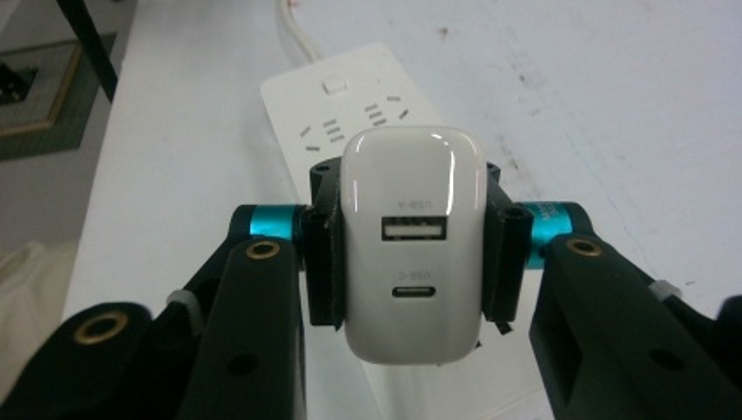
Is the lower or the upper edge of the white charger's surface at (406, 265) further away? the lower edge
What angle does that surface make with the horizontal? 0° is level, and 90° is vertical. 37 deg
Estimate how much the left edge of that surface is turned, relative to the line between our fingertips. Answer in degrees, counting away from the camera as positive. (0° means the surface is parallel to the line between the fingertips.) 1
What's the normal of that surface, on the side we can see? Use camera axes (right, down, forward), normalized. [-0.01, 0.11, -0.99]
